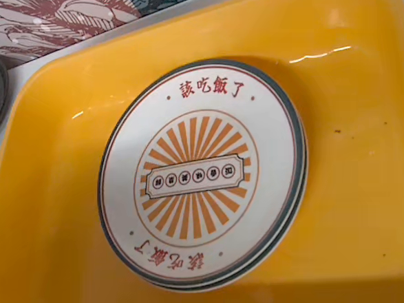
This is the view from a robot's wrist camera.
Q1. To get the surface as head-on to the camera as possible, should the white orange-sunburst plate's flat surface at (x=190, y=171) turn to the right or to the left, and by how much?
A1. turn it 30° right

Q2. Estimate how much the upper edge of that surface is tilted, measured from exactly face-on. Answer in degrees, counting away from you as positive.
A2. 24

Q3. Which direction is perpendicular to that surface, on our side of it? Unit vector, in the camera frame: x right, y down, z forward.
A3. (-0.44, -0.40, -0.80)

